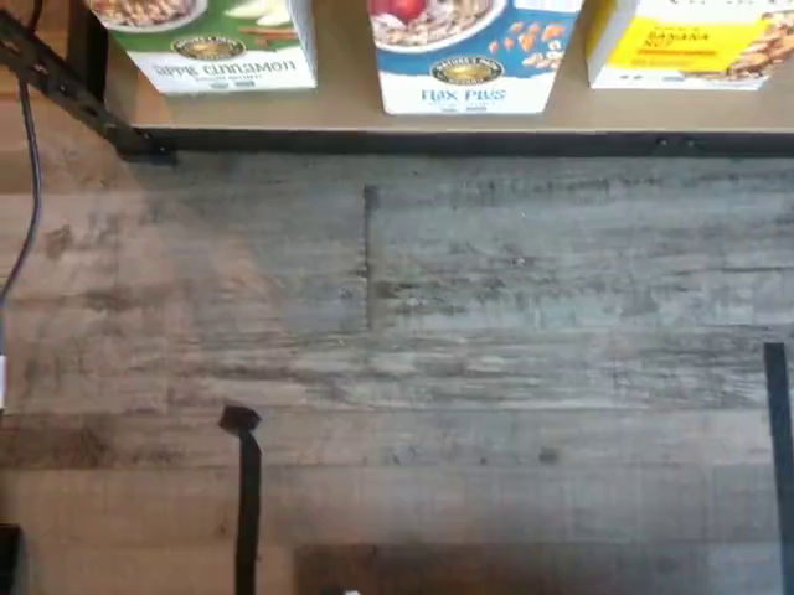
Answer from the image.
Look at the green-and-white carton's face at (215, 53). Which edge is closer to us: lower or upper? upper
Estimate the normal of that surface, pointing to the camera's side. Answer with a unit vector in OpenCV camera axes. x=0.04, y=0.99, z=-0.13
